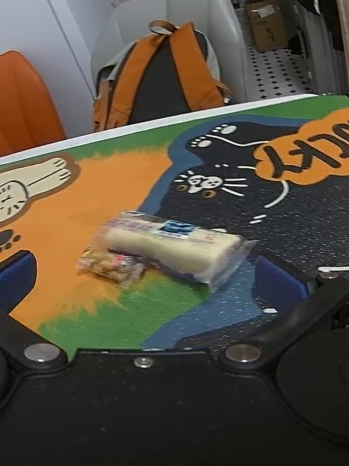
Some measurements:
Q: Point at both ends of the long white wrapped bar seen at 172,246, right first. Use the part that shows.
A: 249,266 and 96,223
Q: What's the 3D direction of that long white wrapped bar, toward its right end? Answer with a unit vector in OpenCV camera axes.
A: x=0.83, y=0.22, z=-0.51
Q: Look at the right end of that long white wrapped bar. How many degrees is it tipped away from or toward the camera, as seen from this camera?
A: 32° toward
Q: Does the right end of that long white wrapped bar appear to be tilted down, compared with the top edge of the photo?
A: yes
